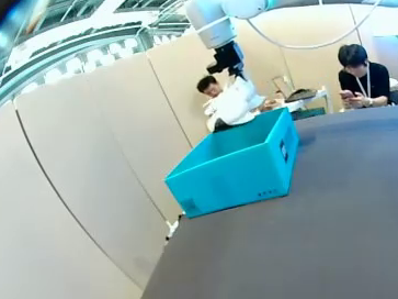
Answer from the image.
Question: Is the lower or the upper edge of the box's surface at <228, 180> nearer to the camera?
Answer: Upper.

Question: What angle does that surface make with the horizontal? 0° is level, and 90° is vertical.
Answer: 88 degrees.

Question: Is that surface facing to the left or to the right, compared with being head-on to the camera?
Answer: Left.

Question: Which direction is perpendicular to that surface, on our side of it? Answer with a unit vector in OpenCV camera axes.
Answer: (-0.37, 0.43, -0.82)

